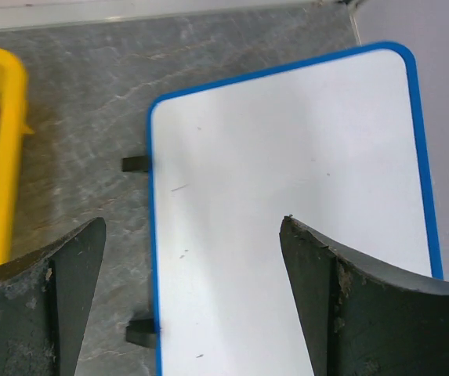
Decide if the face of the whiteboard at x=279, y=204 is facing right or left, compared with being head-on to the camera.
left

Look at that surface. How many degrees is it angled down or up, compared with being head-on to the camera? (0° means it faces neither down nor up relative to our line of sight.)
1 deg up

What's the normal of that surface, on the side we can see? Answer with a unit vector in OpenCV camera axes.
[-0.33, -0.06, -0.94]

